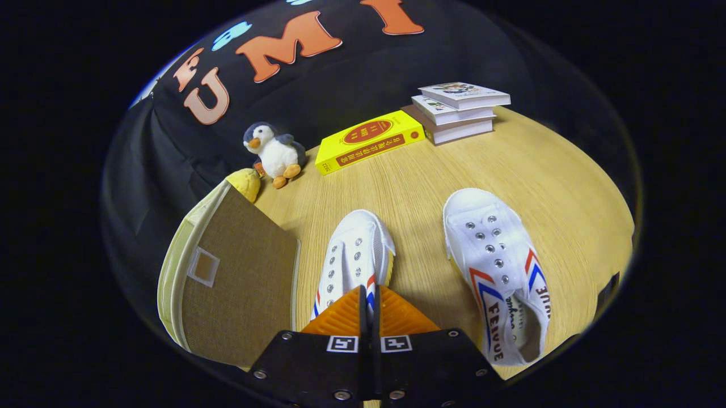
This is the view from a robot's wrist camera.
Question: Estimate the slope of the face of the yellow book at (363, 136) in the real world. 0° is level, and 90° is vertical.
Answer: 1°.

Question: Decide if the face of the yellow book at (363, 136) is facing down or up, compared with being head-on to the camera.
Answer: Up.

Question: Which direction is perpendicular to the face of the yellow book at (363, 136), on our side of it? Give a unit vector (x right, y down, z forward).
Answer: [-0.40, -0.62, -0.68]

